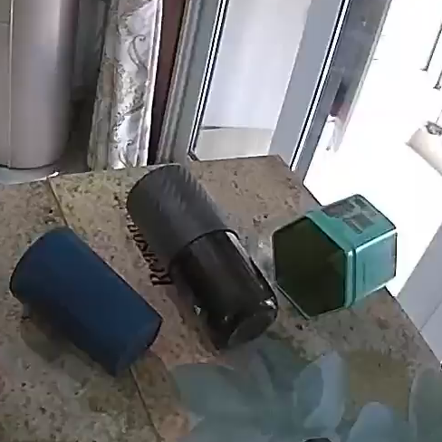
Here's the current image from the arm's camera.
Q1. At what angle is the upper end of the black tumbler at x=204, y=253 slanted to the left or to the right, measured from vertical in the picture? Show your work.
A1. Ends: upper x=150, y=171; lower x=254, y=337
Result: left by 32°

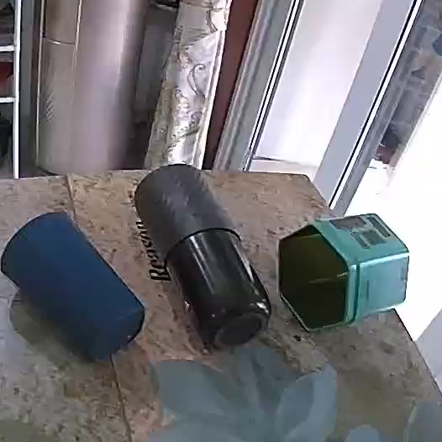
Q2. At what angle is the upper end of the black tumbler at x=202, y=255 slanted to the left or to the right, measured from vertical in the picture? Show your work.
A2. Ends: upper x=158, y=169; lower x=243, y=343
Result: left by 26°

